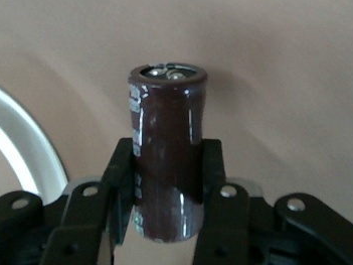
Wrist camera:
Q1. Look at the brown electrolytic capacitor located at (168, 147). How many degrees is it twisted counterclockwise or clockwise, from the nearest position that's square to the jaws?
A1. CW by 2°

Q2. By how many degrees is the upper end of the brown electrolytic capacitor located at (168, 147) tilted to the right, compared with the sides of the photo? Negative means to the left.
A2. 0

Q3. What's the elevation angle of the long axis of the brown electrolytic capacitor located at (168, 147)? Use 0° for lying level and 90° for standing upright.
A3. 0°

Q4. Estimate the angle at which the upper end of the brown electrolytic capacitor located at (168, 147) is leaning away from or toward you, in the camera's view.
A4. Toward by 26°

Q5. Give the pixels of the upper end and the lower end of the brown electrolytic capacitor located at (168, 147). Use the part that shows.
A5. (168, 63) and (167, 242)

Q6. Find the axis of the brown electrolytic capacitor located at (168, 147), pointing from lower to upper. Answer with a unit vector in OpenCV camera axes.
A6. [0.00, -0.92, -0.39]

